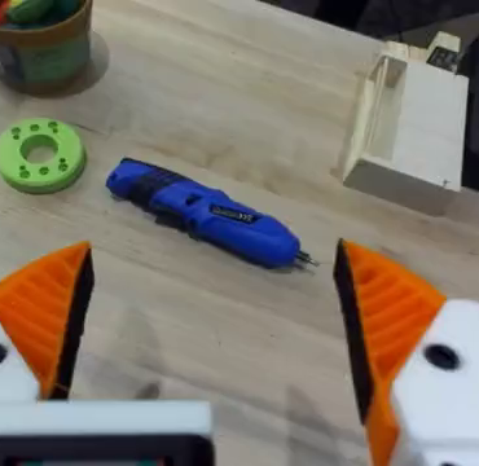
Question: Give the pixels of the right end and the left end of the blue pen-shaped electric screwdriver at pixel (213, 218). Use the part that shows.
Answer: (315, 266) and (111, 170)

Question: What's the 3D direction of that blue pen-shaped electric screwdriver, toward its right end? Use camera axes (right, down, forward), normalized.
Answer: x=0.90, y=0.43, z=-0.08

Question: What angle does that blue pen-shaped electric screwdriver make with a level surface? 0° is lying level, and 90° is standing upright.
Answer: 2 degrees

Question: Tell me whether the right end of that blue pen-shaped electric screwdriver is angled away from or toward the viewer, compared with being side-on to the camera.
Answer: toward

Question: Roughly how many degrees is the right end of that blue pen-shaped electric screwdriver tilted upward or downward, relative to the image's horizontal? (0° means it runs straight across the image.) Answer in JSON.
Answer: {"direction": "down", "degrees": 25}

